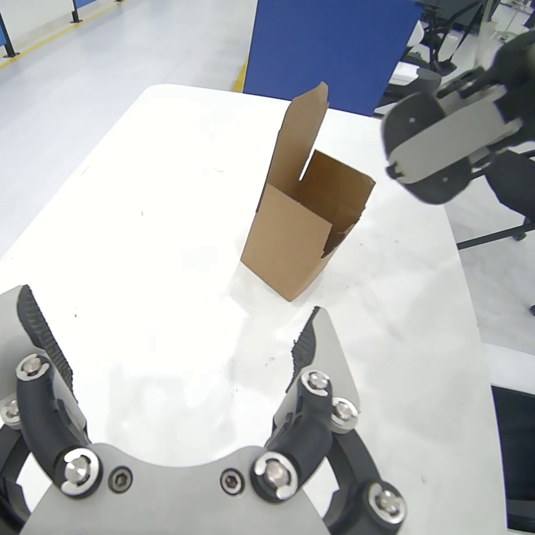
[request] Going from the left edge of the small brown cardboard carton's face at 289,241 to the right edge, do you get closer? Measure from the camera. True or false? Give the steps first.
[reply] Normal (right, down, forward): (-0.60, 0.48, -0.64)
Result: True.
